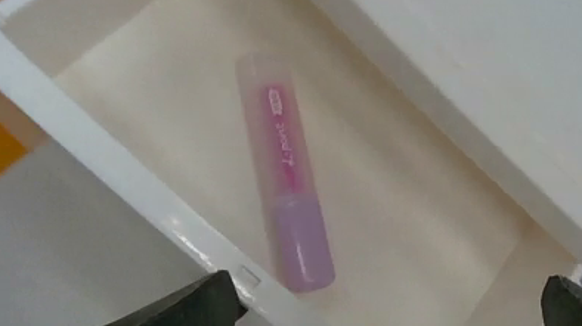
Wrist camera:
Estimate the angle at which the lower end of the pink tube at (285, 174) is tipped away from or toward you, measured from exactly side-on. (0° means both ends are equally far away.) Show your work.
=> Ends: lower (309, 291); upper (259, 52)
Axis, upper to lower (right, down, forward): x=0.19, y=0.95, z=-0.24
Result: 13 deg toward
